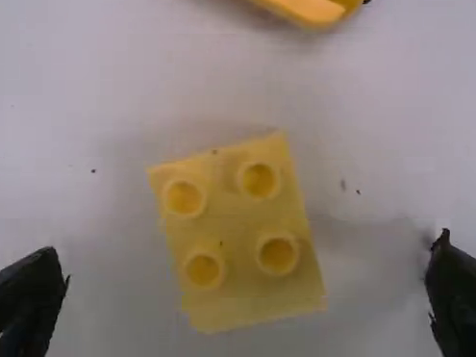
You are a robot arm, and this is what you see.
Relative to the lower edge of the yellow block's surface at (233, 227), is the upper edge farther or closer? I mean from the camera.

closer

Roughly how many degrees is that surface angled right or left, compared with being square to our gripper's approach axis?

4° left

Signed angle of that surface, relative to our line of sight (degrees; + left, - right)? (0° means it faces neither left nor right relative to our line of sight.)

5

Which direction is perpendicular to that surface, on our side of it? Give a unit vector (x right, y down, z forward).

x=-0.08, y=0.17, z=-0.98

